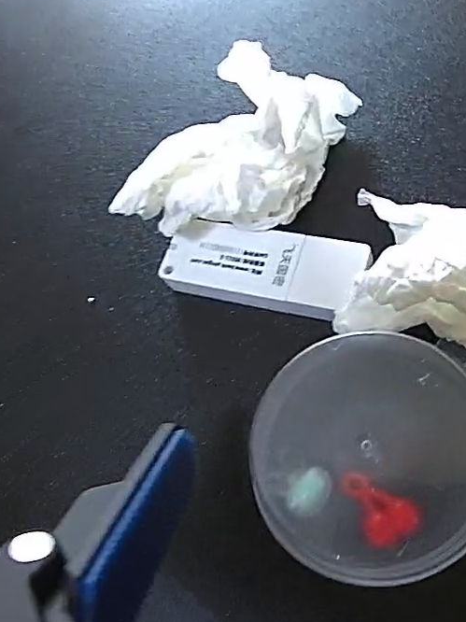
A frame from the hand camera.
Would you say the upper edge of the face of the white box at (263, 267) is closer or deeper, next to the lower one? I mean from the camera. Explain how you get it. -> Normal (right, down, forward): x=-0.36, y=-0.35, z=-0.87
Result: deeper
